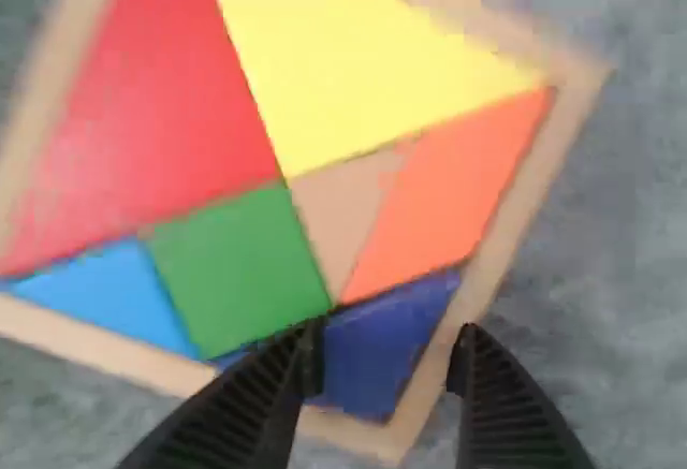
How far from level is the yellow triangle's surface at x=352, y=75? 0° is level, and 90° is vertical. 3 deg
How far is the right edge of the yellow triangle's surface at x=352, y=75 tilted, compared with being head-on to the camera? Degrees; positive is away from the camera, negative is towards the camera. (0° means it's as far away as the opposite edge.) 8
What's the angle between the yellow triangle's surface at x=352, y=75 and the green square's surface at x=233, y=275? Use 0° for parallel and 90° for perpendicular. 2 deg
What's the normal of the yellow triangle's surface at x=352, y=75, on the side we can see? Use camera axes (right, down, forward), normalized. (0.12, 0.11, -0.99)
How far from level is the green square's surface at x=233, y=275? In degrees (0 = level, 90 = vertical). 1 deg
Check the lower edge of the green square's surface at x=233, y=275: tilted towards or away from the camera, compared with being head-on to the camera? Away
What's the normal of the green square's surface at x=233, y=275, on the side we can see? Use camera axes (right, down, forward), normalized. (0.10, 0.14, -0.99)
